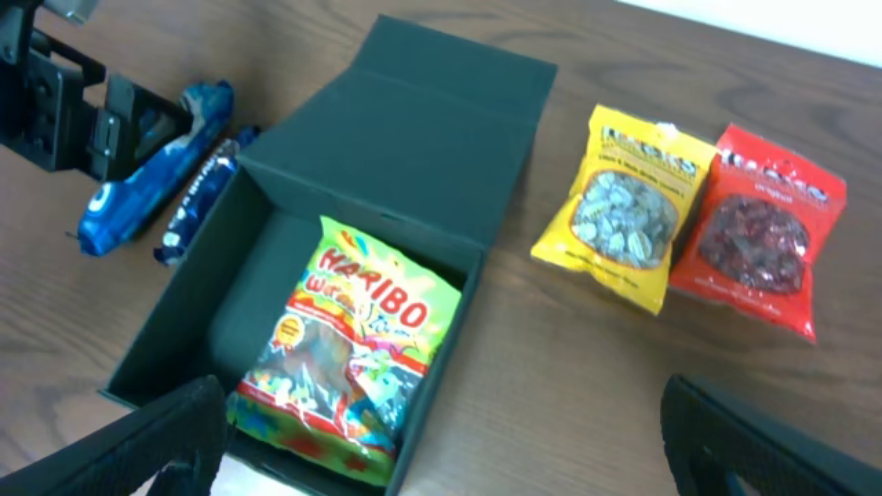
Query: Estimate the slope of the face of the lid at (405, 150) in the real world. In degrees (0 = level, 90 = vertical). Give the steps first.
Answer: Normal (right, down, forward): x=0.15, y=-0.68, z=-0.72
Up: x=-0.01, y=-0.33, z=-0.94
Result: 26°
